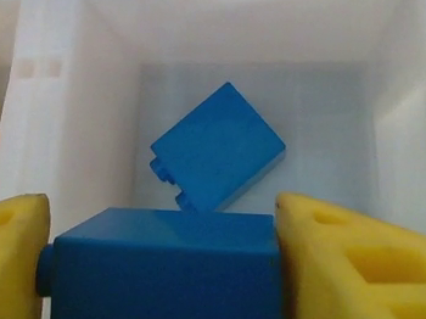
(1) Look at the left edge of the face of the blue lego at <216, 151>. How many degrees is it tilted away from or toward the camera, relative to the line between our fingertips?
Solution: away by 10°
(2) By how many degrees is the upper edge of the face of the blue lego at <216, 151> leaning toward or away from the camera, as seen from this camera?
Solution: away by 6°
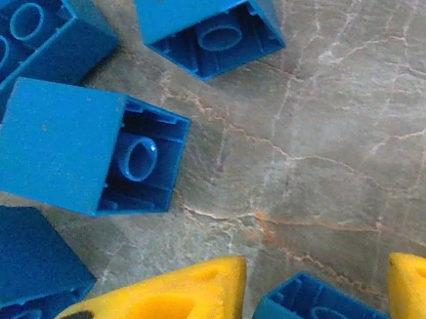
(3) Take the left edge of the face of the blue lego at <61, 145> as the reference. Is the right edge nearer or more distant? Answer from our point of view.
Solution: nearer
